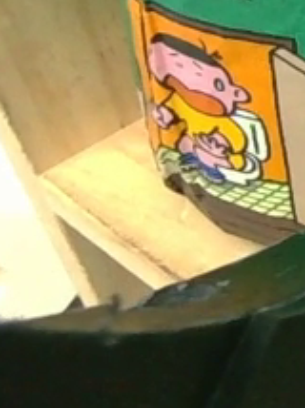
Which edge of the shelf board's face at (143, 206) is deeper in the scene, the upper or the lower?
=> the upper edge
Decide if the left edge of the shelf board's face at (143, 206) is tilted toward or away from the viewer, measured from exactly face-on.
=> away from the viewer
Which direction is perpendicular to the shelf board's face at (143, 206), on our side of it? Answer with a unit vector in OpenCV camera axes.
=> [-0.34, -0.60, -0.72]
